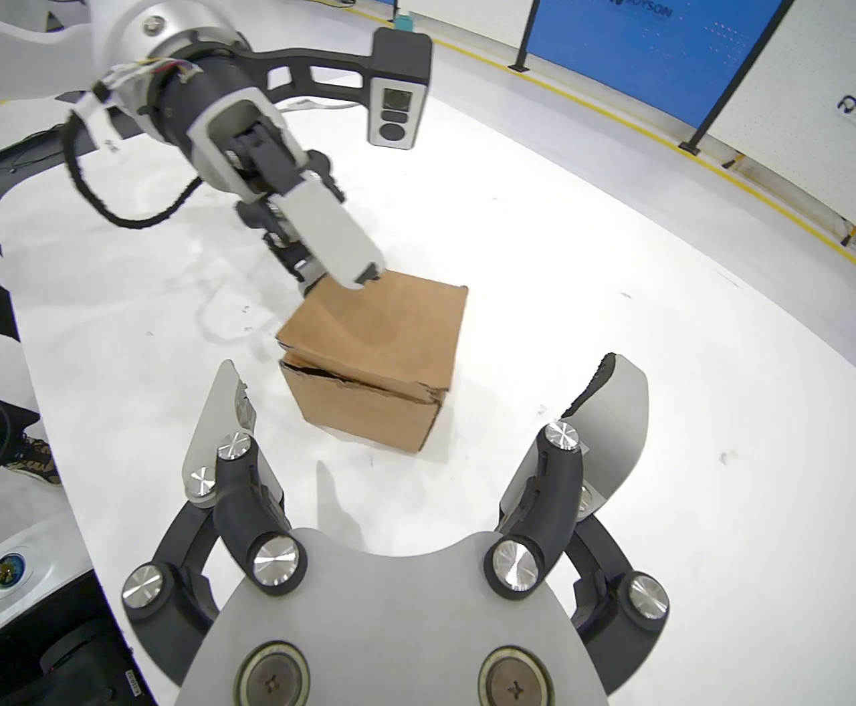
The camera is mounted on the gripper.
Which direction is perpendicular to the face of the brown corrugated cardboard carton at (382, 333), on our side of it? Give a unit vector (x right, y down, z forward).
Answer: (0.18, -0.59, -0.79)
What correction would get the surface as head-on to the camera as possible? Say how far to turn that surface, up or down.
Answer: Turn it down by 40°
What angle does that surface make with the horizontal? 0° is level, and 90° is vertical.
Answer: 7°
